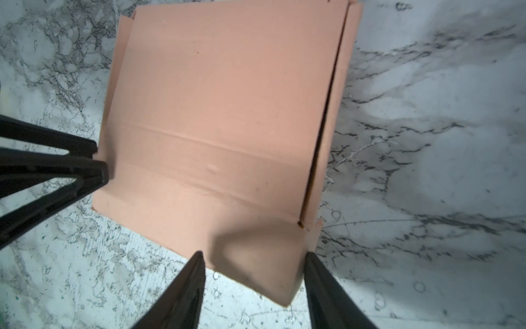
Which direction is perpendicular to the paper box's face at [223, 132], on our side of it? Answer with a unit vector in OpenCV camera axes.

[-0.30, -0.03, -0.95]

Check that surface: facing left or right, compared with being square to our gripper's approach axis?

left

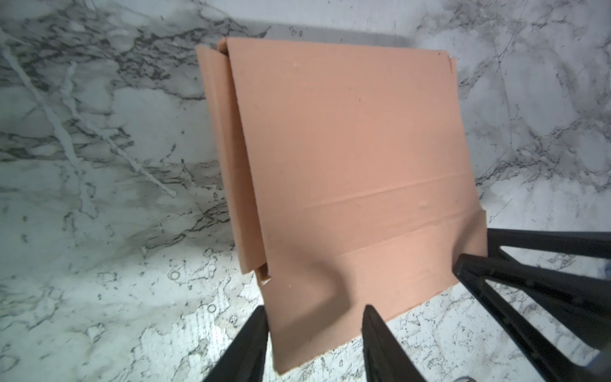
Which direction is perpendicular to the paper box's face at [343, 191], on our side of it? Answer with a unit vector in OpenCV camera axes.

[0.31, -0.10, -0.95]

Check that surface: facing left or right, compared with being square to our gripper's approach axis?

right

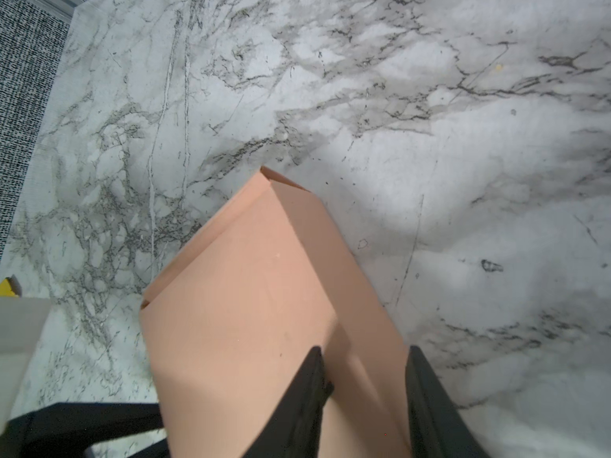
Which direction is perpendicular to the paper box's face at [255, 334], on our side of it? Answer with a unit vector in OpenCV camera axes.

[-0.59, -0.13, -0.80]

